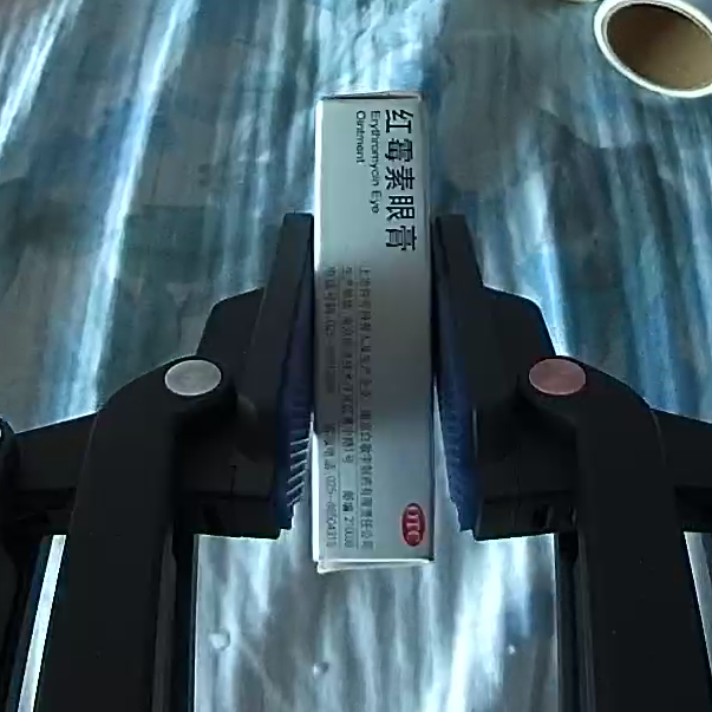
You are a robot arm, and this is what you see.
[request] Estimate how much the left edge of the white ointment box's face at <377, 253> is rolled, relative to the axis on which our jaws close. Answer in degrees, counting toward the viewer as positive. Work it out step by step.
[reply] Normal (right, down, forward): [-0.03, -0.04, -1.00]
Line between the fingertips: [1.00, 0.01, -0.01]
Result: -1
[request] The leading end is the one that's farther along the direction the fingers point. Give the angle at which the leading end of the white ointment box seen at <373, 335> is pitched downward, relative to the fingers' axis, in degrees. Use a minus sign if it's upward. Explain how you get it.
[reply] Ends: upper <377, 92>; lower <370, 574>
Axis, lower to upper (right, down, forward): [0.02, -1.00, 0.01]
Fingers: [0.01, -0.64, 0.77]
Result: -50
